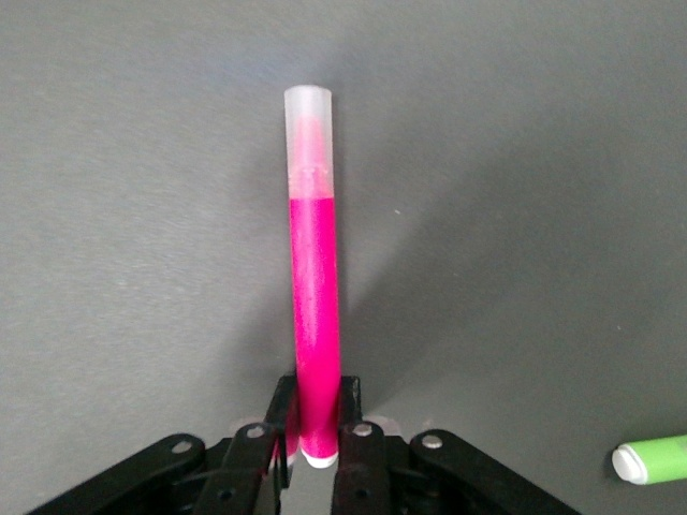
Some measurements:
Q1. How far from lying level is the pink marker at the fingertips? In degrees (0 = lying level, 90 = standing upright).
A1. 3 degrees.

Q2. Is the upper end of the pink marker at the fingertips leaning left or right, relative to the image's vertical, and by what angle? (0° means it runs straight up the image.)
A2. 2 degrees left.

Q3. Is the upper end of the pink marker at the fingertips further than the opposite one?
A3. No.

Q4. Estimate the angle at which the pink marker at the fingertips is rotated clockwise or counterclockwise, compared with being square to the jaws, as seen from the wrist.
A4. 1 degree counterclockwise.

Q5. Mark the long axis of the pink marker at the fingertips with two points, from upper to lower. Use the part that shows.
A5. [306, 86] and [323, 467]

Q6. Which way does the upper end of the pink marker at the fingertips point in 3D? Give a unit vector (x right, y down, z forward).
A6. [-0.03, -0.99, -0.11]

